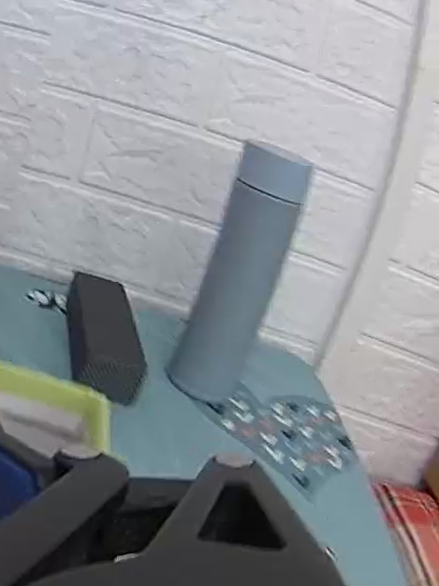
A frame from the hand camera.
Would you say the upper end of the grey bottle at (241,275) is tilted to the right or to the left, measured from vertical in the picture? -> Right.
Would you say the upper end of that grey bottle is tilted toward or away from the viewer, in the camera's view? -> Toward.
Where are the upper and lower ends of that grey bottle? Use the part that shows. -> (278,149) and (193,397)
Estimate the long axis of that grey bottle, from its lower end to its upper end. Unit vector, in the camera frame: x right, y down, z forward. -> x=0.35, y=-0.90, z=-0.27
